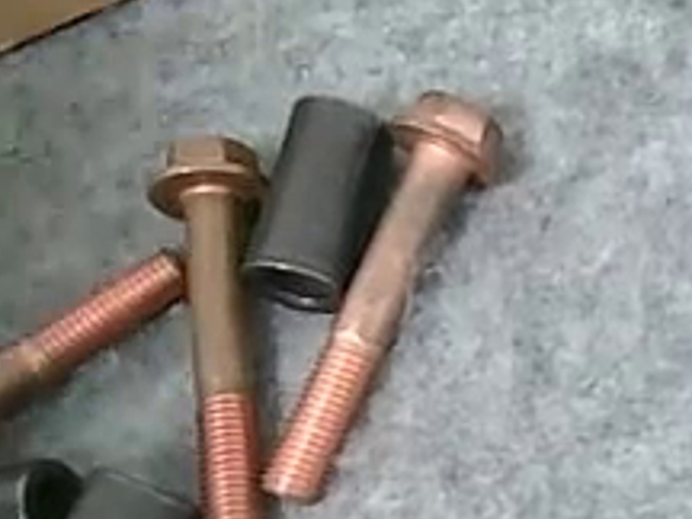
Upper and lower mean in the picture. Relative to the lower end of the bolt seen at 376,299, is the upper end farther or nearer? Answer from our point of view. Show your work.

Ends: upper 466,102; lower 283,499
Axis, lower to upper (right, down, forward): x=0.41, y=-0.89, z=0.18
Result: farther

